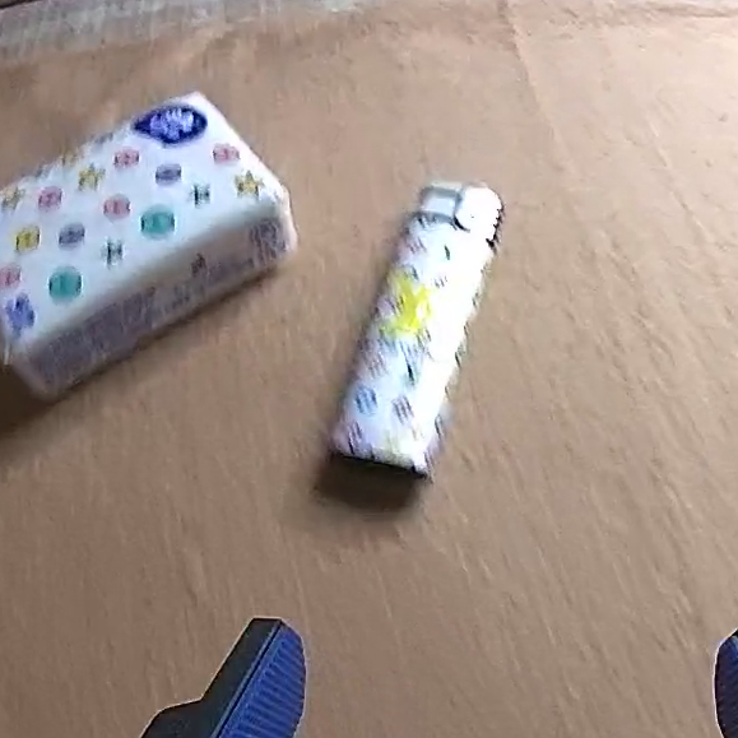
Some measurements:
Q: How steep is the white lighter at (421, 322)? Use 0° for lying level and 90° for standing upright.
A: 1 degree.
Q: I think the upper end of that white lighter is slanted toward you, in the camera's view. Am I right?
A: No.
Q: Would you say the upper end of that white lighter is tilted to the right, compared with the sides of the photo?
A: Yes.
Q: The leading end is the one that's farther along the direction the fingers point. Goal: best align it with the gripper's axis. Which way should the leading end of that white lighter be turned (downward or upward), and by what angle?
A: Turn it 46 degrees down.
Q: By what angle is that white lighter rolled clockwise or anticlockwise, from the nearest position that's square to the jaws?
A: 13 degrees clockwise.
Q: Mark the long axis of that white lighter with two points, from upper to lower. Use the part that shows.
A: (464, 180) and (381, 465)
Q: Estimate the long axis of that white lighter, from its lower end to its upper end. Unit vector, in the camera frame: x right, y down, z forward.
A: x=0.26, y=-0.82, z=0.50
